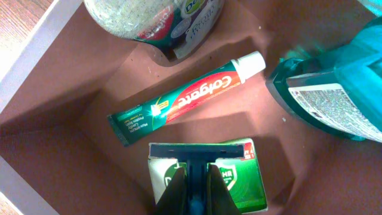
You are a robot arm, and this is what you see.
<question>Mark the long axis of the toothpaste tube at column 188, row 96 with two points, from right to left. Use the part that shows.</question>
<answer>column 263, row 58 and column 115, row 134</answer>
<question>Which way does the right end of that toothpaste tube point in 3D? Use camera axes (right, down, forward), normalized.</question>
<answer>[0.88, -0.44, -0.21]</answer>
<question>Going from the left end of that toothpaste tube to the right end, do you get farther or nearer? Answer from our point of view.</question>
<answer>nearer</answer>
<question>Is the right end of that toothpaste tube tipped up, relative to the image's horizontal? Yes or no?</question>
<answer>yes</answer>
